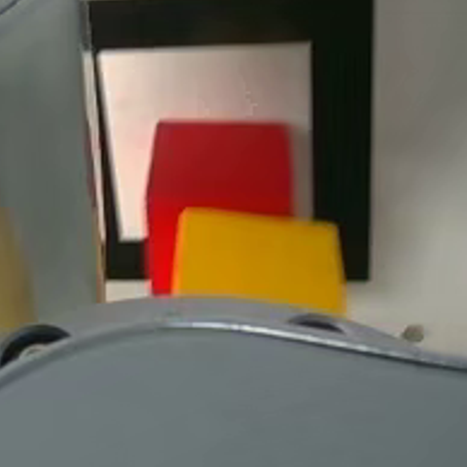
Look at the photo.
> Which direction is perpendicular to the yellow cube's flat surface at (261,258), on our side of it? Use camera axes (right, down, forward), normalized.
(0.06, -0.68, -0.73)
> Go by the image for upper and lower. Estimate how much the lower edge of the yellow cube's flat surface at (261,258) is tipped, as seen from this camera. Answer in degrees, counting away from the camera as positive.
-42
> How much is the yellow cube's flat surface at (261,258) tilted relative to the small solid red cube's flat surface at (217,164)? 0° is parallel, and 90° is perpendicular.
6°
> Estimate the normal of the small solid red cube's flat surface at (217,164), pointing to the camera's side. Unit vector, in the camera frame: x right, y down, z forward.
(0.04, -0.75, -0.66)
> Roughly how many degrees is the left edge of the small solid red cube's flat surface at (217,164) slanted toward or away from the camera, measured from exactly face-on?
toward by 2°
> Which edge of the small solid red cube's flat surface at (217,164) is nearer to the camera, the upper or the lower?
lower
